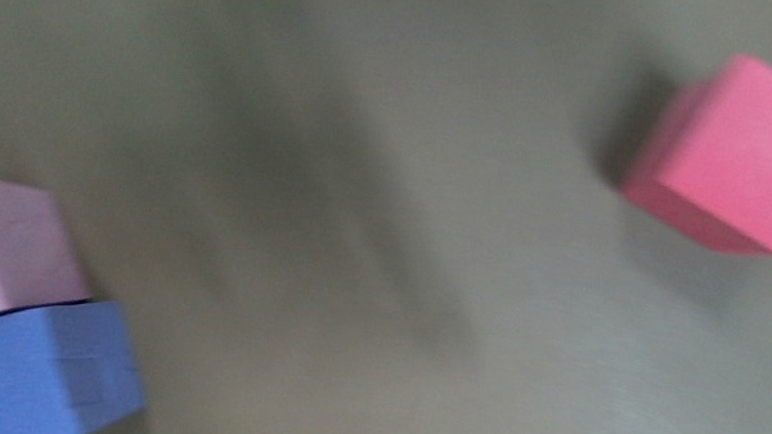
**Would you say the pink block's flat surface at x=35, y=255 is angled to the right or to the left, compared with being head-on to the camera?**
Right

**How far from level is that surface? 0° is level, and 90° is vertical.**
83 degrees

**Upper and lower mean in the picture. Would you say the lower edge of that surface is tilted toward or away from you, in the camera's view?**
Toward

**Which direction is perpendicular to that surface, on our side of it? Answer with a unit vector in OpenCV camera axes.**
x=0.95, y=-0.32, z=0.00

